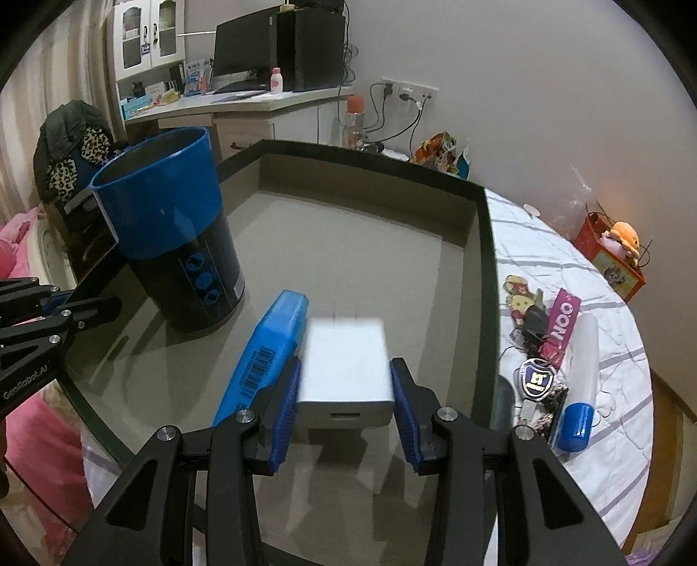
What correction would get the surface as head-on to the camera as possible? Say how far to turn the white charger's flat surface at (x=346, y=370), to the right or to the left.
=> Turn it 3 deg to the left
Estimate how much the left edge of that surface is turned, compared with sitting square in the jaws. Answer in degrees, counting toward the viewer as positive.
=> 2
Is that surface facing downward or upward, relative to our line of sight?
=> Upward
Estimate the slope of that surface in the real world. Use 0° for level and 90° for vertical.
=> 15 deg
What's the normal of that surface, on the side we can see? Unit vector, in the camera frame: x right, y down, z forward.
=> (0.05, -0.83, -0.55)
